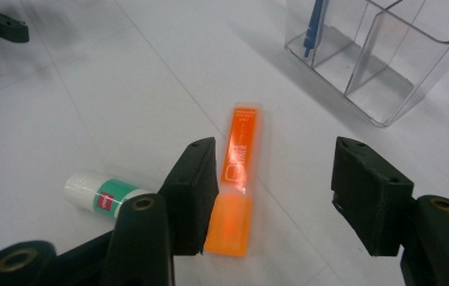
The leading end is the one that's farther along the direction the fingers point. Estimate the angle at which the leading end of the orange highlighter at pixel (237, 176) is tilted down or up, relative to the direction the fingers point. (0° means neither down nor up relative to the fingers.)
up by 43 deg

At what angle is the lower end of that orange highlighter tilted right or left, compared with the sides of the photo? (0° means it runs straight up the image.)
left by 8 deg

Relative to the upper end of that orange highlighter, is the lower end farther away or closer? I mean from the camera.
closer

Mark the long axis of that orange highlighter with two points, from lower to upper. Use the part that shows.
(226, 255) and (248, 104)

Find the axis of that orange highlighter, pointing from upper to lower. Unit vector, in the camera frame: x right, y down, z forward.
[-0.16, 0.87, -0.47]

